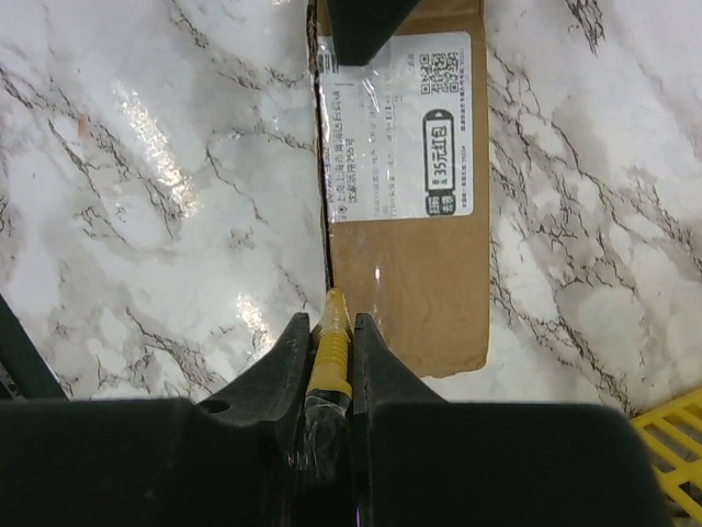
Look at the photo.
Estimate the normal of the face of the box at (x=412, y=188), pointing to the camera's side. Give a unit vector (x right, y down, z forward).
[0.03, 0.16, -0.99]

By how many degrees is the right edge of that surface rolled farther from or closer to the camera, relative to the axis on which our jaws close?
2° farther

